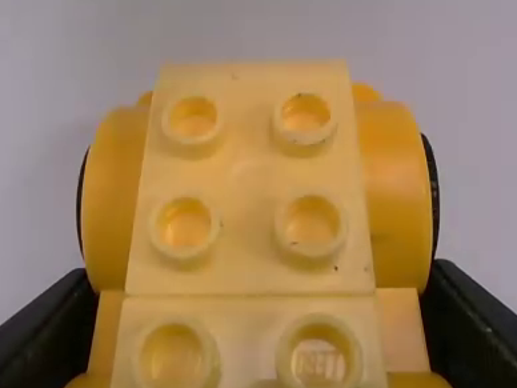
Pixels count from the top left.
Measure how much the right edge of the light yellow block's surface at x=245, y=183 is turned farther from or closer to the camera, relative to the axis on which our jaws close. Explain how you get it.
Normal (right, down, forward): [0.00, -0.39, -0.92]
Line between the fingertips: [1.00, -0.01, 0.00]
Result: 0 degrees
